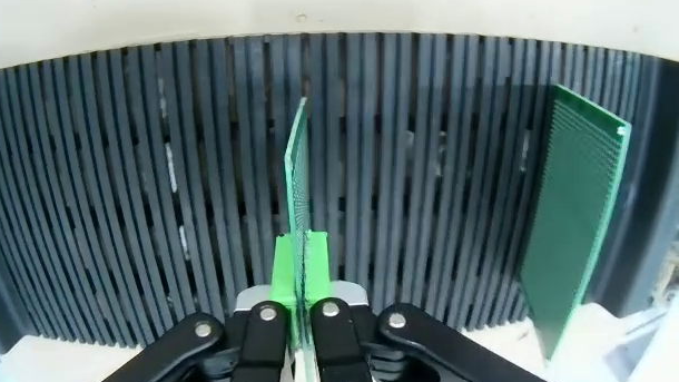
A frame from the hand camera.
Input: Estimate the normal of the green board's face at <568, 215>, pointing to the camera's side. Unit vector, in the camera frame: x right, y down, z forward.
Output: x=-0.99, y=-0.06, z=0.11
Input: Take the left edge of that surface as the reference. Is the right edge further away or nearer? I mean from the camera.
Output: nearer
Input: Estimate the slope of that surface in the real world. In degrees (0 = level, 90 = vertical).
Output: 76 degrees
